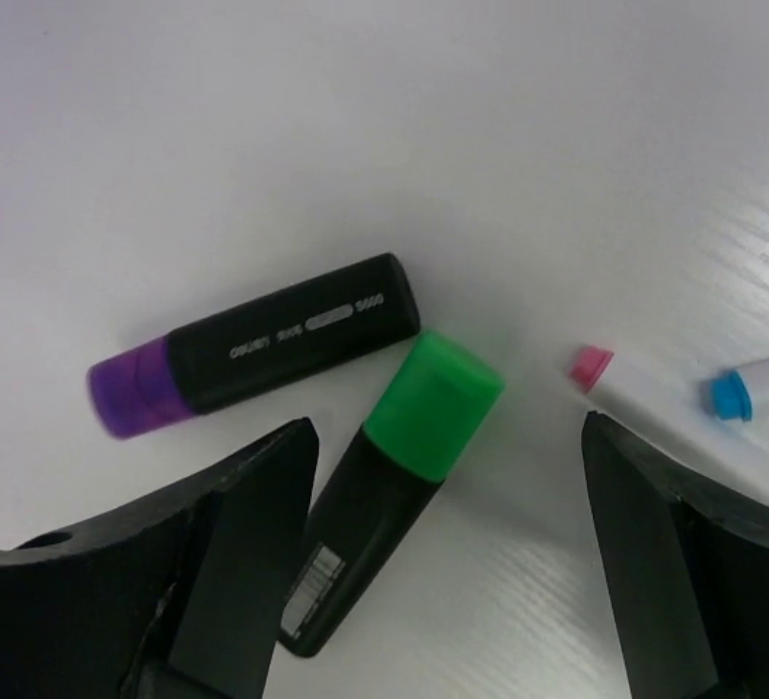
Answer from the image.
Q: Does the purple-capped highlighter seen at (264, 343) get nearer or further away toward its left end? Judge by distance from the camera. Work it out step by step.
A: Ends: left (94, 411); right (410, 285)
Axis, right to left (right, down, forward): x=-0.88, y=0.33, z=0.34
Result: further away
